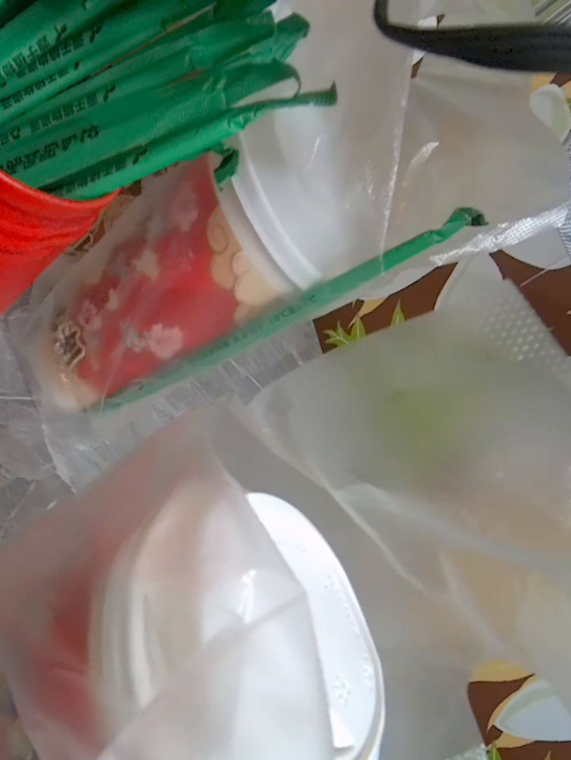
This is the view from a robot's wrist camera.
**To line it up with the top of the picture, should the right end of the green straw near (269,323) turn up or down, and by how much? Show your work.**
Ends: right (483,212); left (95,415)
Result: turn it 28° down

